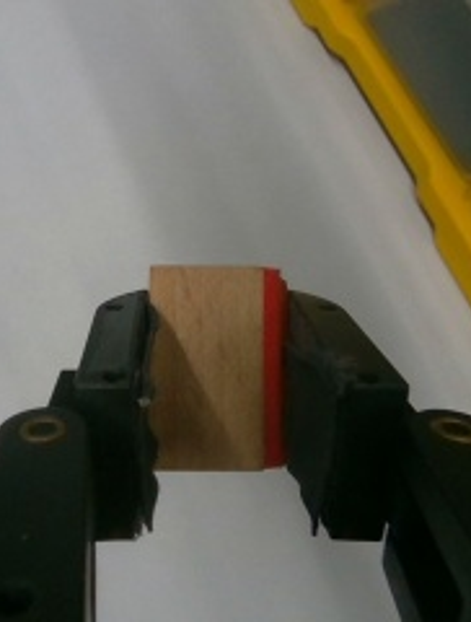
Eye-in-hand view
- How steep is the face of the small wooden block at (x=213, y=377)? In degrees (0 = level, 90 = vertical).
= 16 deg
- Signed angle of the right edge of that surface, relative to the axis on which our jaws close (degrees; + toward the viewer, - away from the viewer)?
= 7
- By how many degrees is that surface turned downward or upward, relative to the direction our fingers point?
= upward by 19 deg
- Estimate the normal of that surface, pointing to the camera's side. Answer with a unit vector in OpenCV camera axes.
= [0.02, -0.02, -1.00]
